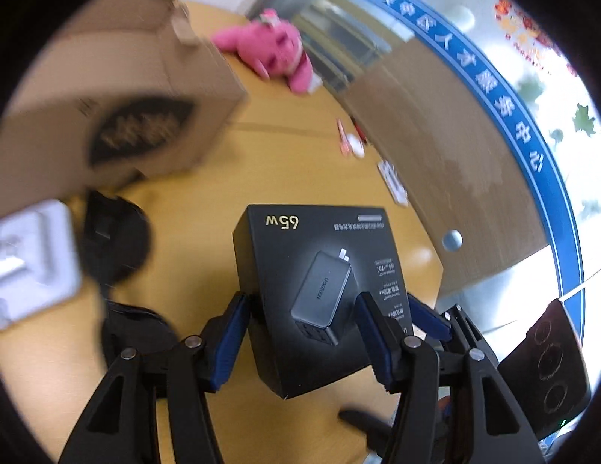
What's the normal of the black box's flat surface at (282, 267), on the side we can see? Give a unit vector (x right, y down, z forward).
x=0.40, y=-0.33, z=-0.85
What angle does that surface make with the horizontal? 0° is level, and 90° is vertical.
18 degrees
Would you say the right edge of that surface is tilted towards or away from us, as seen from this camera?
Away from us
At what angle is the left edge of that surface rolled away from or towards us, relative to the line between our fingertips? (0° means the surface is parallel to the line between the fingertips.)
Towards us by 23 degrees
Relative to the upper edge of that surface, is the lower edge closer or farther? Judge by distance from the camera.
Closer
